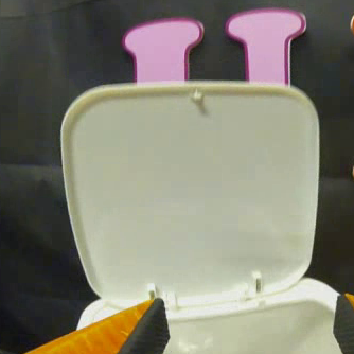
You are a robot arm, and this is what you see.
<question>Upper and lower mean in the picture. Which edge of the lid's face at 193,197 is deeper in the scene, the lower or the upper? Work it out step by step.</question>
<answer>Normal (right, down, forward): x=0.11, y=0.26, z=-0.96
Result: lower</answer>
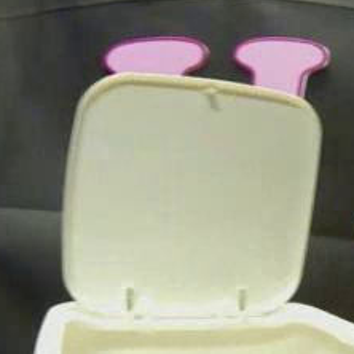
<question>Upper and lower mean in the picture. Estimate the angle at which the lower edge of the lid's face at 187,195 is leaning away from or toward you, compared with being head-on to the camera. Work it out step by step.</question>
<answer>Normal (right, down, forward): x=0.20, y=0.01, z=-0.98
Result: away by 3°</answer>
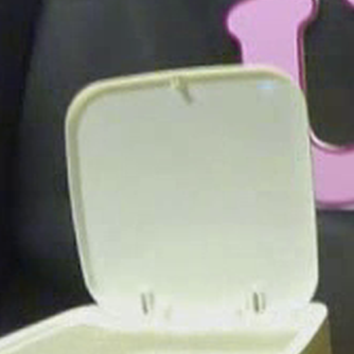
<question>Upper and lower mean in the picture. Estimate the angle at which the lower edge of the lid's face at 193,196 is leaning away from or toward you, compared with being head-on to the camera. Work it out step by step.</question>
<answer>Normal (right, down, forward): x=-0.44, y=0.09, z=-0.90
Result: away by 8°</answer>
